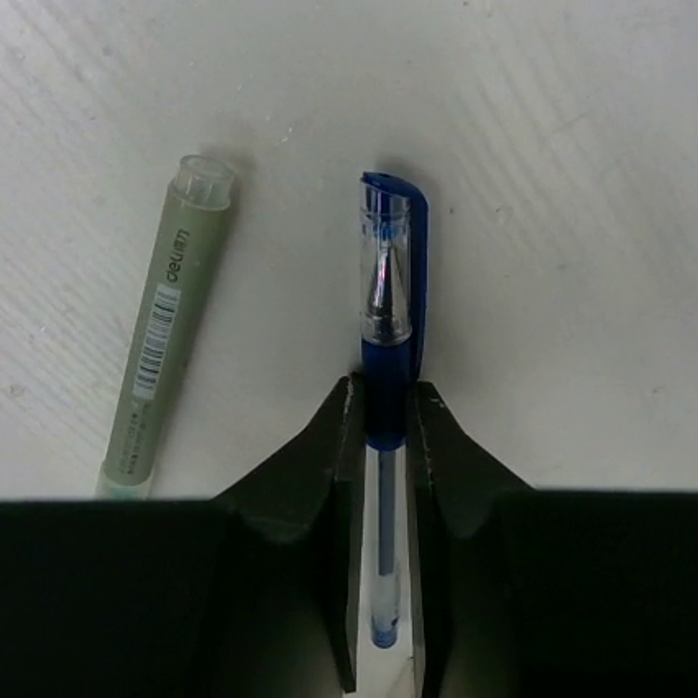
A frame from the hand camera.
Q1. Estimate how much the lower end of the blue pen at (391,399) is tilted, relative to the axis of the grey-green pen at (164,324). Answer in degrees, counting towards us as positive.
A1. -7

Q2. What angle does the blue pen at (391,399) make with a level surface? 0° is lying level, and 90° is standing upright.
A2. 0°

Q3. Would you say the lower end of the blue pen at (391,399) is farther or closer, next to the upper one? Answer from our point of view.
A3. farther

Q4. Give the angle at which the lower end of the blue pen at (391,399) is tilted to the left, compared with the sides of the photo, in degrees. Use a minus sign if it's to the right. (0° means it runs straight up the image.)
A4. 2

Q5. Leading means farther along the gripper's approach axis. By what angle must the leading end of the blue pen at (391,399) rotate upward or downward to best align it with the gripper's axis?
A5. turn it 73° down

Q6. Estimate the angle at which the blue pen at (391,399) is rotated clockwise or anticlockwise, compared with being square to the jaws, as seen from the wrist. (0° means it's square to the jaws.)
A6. 3° clockwise

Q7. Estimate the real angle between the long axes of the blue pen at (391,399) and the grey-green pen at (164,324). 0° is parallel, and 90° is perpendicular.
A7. 20°

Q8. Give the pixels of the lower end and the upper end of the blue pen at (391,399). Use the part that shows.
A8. (380,647) and (400,173)

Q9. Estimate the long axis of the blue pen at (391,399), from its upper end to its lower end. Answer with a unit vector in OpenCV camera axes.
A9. x=0.00, y=0.81, z=0.59

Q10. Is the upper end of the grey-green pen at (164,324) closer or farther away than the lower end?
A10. closer

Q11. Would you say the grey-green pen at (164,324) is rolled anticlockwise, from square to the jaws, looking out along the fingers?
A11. no

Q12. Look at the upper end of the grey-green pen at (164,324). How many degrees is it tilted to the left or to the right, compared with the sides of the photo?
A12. 15° right

